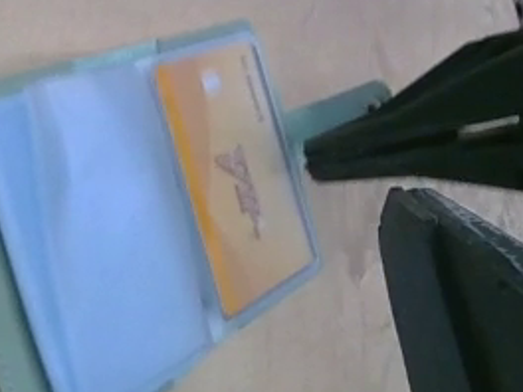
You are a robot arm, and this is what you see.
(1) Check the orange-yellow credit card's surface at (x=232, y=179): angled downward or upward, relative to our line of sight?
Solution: upward
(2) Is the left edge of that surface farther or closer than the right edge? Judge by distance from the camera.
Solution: closer
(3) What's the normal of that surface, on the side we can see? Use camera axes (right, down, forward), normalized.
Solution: x=0.81, y=-0.10, z=-0.58
